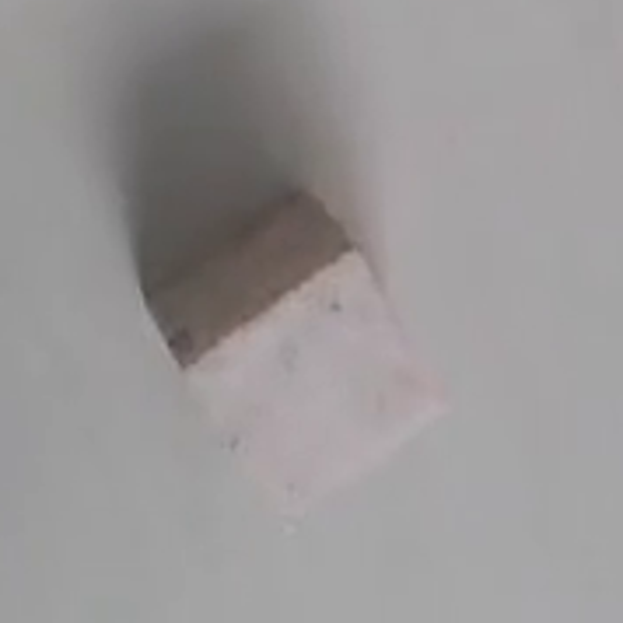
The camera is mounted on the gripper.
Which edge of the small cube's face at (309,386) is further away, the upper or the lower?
the lower edge
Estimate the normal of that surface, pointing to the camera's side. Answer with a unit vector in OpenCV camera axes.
(0.28, 0.29, -0.91)
